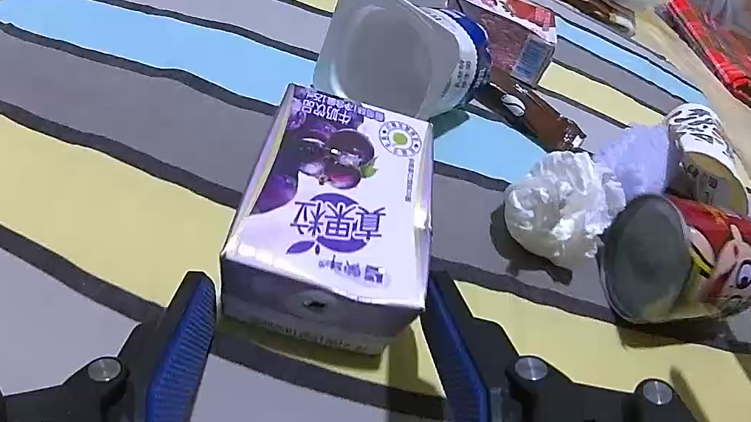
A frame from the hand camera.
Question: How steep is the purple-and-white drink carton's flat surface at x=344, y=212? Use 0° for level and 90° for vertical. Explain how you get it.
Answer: Normal (right, down, forward): [0.27, -0.58, -0.77]
Up: [0.28, -0.60, -0.75]
Result: 2°.

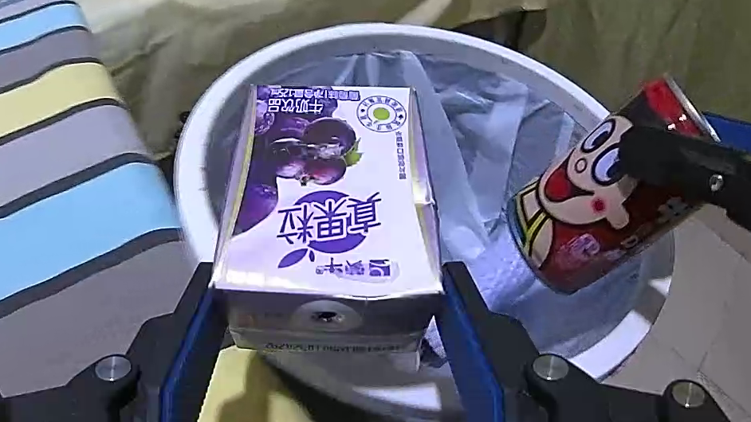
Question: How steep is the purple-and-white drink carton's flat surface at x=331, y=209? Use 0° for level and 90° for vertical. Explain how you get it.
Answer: Normal (right, down, forward): [0.11, -0.60, -0.80]
Up: [0.14, -0.65, -0.75]
Result: 5°.

